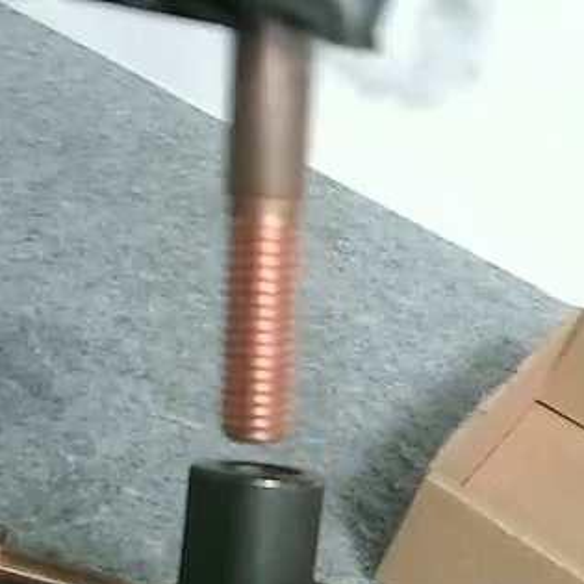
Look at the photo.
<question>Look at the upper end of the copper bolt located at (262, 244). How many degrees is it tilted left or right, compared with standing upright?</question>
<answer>13° left</answer>
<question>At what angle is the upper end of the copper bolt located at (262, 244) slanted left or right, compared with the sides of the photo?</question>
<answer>3° right</answer>
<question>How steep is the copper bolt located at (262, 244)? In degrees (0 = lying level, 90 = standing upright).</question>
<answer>63°</answer>
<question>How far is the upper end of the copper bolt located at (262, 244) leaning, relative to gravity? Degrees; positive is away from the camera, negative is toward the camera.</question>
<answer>24</answer>
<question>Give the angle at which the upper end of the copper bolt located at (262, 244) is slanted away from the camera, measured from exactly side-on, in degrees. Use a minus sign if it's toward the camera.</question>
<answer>-4</answer>
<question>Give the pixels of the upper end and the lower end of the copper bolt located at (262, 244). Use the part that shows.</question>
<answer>(275, 20) and (251, 442)</answer>
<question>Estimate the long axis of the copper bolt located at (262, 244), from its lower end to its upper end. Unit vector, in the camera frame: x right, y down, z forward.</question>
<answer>x=0.07, y=-0.99, z=-0.11</answer>
